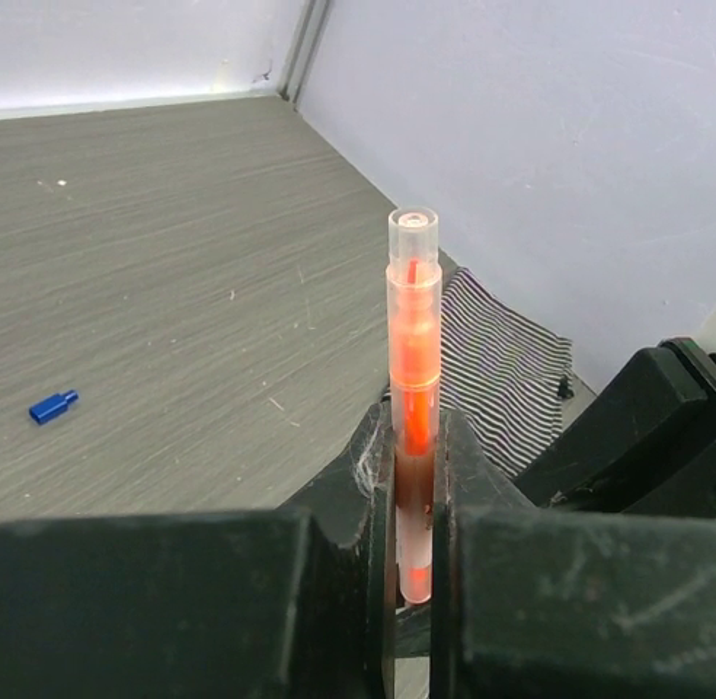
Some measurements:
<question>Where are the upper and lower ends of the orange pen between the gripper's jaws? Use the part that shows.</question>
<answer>417,208 and 414,603</answer>
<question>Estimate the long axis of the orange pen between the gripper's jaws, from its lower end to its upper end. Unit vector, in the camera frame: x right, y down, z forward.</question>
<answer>[-0.05, -0.86, -0.51]</answer>
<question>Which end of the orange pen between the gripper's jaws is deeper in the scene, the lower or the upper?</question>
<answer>The lower end.</answer>
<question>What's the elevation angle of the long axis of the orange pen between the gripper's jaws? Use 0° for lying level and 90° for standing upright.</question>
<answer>61°.</answer>
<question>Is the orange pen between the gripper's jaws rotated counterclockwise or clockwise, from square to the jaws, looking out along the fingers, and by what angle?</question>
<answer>0°.</answer>
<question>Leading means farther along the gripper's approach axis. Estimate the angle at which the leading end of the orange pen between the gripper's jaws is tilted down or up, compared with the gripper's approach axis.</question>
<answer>71° up.</answer>
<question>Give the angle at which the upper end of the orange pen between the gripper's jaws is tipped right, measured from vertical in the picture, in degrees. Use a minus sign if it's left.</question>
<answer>0</answer>
